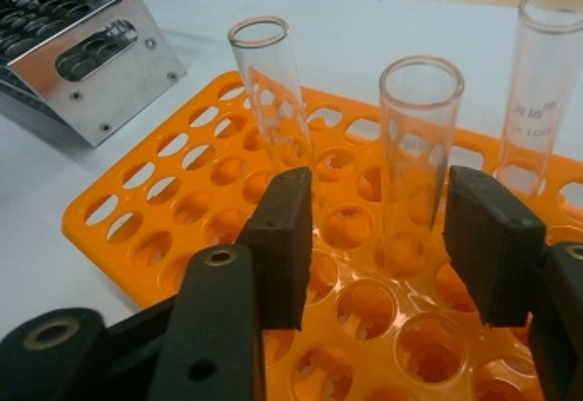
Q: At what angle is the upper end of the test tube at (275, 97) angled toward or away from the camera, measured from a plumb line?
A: 2 degrees toward the camera
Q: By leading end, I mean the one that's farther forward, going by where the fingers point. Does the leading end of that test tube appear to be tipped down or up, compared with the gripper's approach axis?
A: Down
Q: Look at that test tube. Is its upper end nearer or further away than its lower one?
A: Nearer
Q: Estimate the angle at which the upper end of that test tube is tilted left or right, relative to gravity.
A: 7 degrees right
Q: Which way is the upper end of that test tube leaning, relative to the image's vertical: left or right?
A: Left
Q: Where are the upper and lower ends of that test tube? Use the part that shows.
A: (252, 18) and (296, 168)
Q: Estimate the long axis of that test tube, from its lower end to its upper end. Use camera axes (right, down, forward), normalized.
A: (-0.21, -0.61, -0.77)
